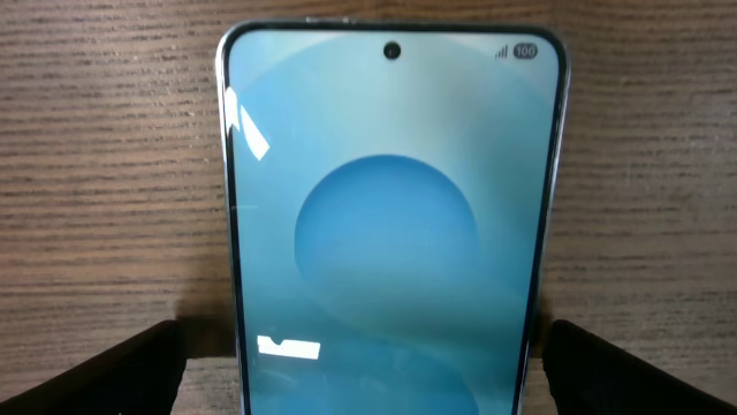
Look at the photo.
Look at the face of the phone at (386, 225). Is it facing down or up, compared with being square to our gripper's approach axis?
up
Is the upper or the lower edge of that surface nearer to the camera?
upper
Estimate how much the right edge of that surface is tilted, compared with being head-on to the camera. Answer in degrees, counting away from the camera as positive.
3
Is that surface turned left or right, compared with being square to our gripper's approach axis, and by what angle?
right by 1 degree
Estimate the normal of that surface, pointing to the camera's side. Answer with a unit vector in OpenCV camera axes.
[0.01, 0.21, -0.98]
